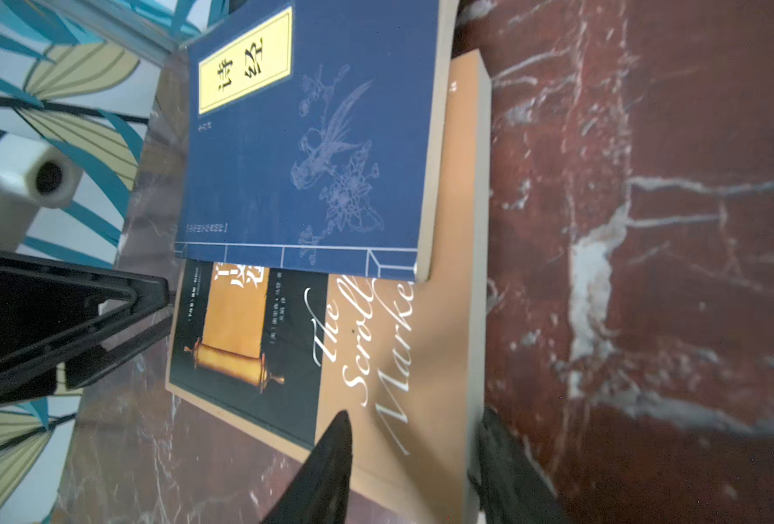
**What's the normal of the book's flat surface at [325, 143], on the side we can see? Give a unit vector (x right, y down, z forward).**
(-0.59, -0.09, -0.80)

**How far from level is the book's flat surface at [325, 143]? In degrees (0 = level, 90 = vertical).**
3°

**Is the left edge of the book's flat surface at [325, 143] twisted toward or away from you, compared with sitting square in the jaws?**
Away from me

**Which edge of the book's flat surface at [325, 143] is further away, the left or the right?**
The left edge

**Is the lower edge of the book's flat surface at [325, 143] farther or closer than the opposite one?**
Closer

